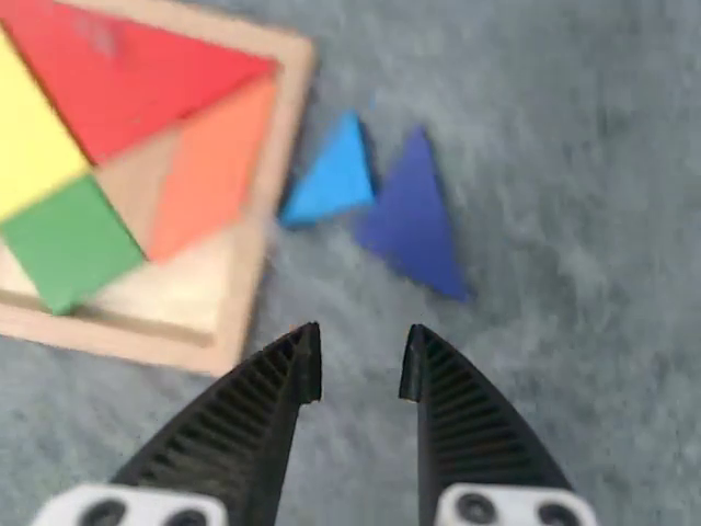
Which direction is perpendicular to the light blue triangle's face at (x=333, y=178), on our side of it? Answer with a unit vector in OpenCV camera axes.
[0.05, 0.09, -0.99]
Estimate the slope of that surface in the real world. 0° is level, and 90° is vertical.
2°.
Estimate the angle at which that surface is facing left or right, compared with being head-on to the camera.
Right by 1°.
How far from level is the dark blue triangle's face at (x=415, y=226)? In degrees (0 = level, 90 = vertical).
2°.
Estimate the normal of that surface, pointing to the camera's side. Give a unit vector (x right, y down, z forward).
[0.06, 0.10, -0.99]
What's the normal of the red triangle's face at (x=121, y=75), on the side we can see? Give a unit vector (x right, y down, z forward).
[0.04, 0.07, -1.00]
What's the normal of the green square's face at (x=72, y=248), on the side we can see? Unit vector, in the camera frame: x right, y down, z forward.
[0.04, 0.06, -1.00]
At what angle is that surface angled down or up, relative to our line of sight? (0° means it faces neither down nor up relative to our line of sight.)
Down by 2°.
